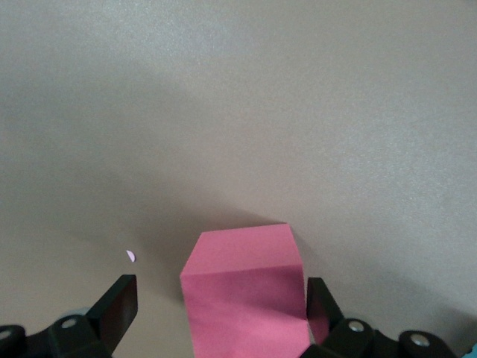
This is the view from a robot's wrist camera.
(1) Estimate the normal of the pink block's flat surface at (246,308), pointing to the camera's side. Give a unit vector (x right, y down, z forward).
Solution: (-0.04, 0.14, -0.99)
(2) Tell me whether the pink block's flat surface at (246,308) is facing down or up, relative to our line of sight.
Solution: Down
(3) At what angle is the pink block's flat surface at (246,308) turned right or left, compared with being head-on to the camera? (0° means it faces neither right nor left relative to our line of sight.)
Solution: 1 deg left
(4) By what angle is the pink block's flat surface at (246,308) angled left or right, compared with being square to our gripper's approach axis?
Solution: 2 deg left
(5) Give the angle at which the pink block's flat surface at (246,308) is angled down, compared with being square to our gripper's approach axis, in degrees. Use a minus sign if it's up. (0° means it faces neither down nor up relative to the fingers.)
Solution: 3
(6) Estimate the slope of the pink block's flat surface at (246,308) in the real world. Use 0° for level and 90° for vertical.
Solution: 2 deg
